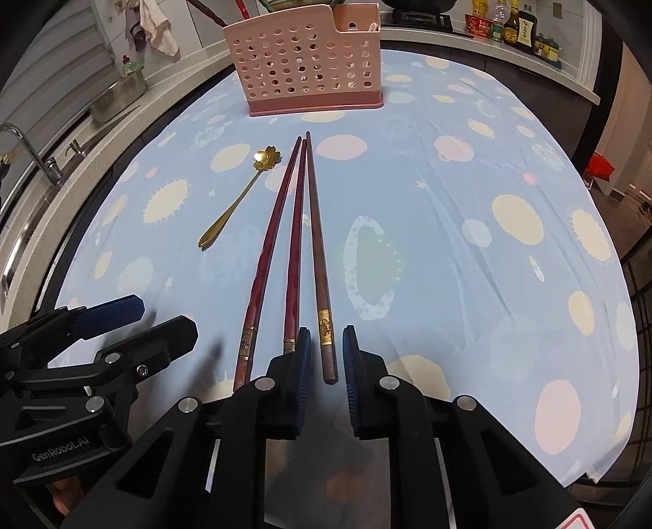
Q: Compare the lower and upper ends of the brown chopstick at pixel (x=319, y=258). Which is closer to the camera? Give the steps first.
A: Ends: upper (x=307, y=132); lower (x=332, y=384)
Axis, lower to upper (right, down, forward): x=-0.09, y=-0.84, z=0.53
Result: lower
